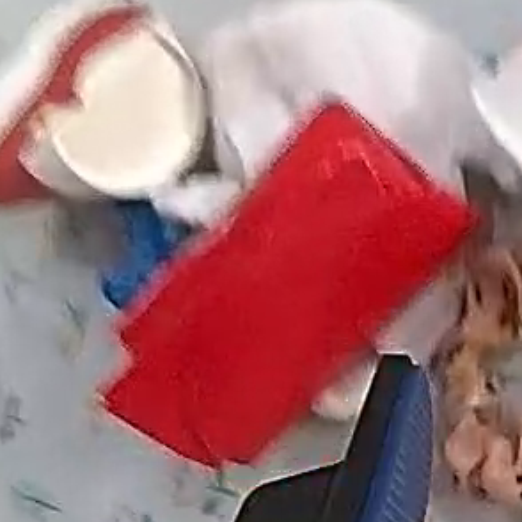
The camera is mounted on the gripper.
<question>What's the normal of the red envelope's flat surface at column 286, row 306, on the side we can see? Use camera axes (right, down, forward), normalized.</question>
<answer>x=0.28, y=0.34, z=-0.90</answer>
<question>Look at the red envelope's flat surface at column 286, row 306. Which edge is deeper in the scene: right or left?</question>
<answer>Right.</answer>
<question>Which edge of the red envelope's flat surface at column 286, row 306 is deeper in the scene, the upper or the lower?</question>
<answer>Lower.</answer>
